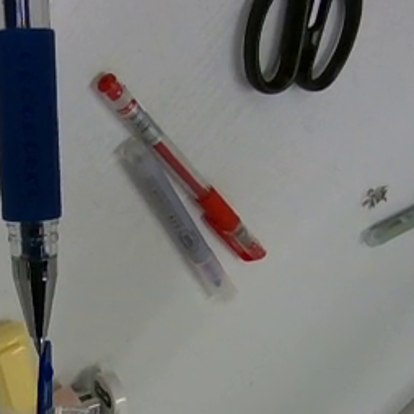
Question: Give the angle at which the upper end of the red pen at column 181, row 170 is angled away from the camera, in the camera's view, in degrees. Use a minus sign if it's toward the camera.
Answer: -41

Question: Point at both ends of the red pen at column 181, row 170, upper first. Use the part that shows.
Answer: column 101, row 76 and column 258, row 260

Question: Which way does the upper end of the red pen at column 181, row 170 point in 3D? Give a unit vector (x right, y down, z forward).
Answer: x=-0.48, y=-0.54, z=-0.69

